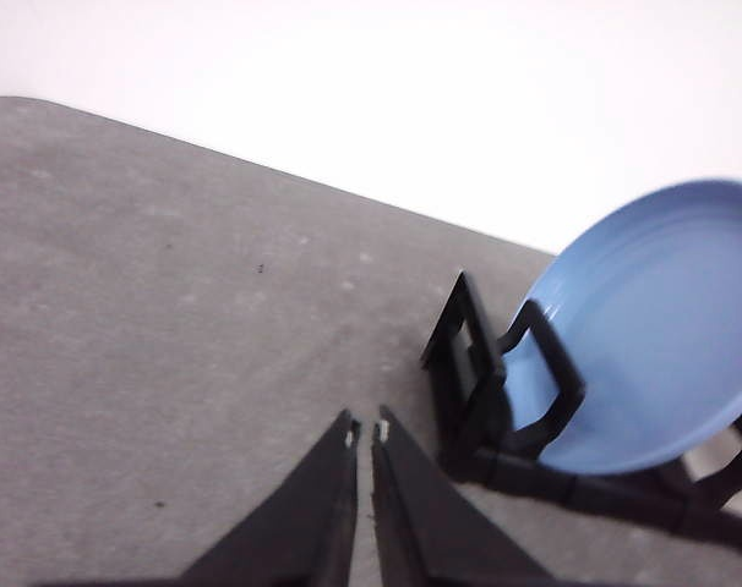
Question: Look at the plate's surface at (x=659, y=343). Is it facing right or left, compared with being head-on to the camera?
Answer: Left

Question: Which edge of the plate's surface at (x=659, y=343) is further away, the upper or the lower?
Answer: The upper edge

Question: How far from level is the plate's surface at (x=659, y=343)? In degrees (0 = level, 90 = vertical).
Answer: 71°

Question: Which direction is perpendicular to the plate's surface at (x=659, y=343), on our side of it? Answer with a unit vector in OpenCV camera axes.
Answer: [-0.80, -0.53, -0.29]

